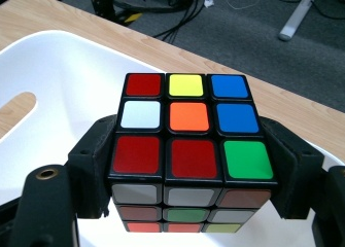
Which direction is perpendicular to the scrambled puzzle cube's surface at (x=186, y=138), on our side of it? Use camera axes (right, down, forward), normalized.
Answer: (0.04, -0.61, -0.80)
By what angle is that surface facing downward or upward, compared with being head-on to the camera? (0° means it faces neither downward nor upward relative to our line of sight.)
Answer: 34 degrees up.
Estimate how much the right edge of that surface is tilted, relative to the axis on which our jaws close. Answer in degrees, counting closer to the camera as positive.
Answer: 0
